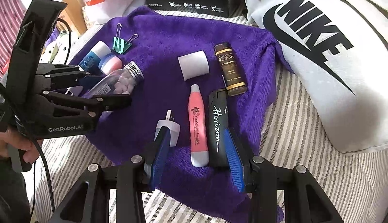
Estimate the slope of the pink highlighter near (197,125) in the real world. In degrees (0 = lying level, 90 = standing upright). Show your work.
Ends: upper (194,84); lower (200,167)
Axis, lower to upper (right, down, forward): [-0.07, -0.90, 0.43]
Up: [-0.13, -0.39, -0.91]
Result: 2 degrees
